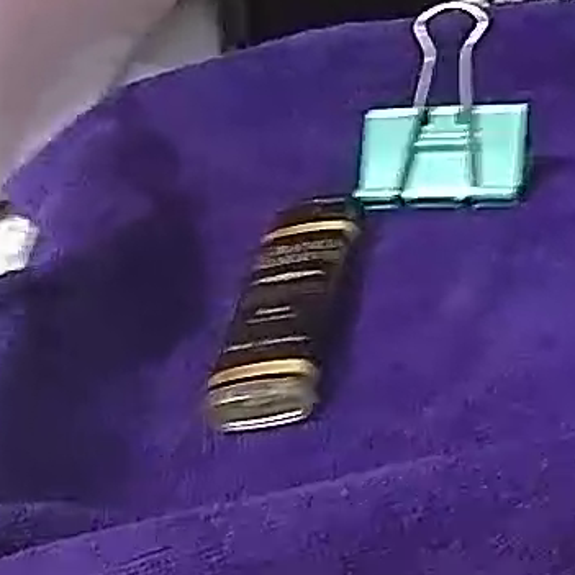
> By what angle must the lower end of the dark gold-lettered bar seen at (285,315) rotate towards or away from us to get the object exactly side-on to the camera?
turn it 53 degrees away from us
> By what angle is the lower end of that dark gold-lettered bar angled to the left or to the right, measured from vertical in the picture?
18 degrees to the left
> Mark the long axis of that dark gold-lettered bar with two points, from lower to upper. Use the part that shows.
(247,441) and (330,192)
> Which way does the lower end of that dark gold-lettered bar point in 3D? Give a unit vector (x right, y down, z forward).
x=-0.18, y=0.57, z=-0.80
